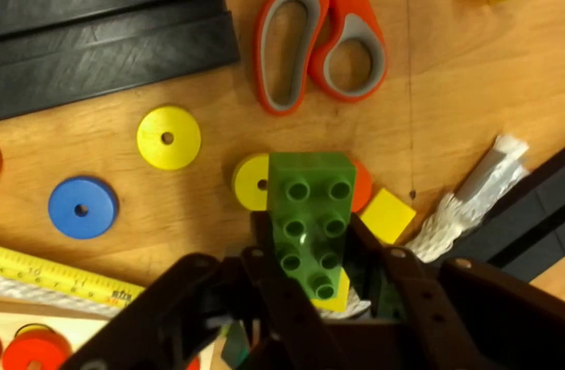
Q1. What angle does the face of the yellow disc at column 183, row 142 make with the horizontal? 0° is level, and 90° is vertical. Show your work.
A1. Normal (right, down, forward): [0.27, 0.23, -0.94]
Up: [0.26, 0.24, -0.94]
Result: 1 degree

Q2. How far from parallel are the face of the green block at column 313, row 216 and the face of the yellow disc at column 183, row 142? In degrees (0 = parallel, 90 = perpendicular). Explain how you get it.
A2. Normal (right, down, forward): [0.16, 0.36, -0.92]
Other normal: [0.27, 0.23, -0.94]
Result: 10 degrees

